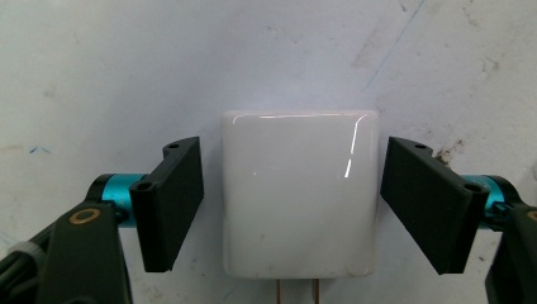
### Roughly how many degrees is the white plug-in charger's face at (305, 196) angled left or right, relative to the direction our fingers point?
0 degrees

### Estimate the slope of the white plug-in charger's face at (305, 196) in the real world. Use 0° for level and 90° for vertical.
3 degrees

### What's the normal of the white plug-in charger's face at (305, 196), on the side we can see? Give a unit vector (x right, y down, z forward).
(0.00, 0.01, -1.00)

